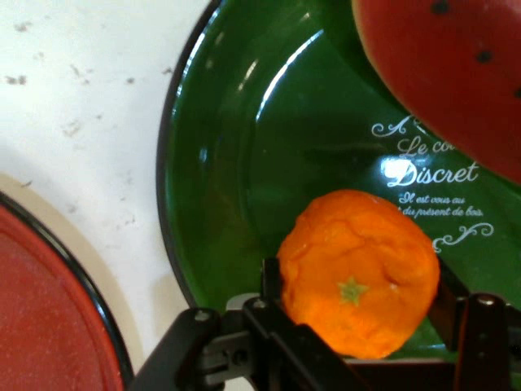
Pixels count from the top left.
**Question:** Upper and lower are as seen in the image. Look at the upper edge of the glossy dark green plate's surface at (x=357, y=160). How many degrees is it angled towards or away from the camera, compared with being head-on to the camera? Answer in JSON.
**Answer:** {"direction": "towards", "degrees": 2}

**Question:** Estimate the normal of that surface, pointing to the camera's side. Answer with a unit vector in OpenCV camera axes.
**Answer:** (-0.06, 0.10, -0.99)

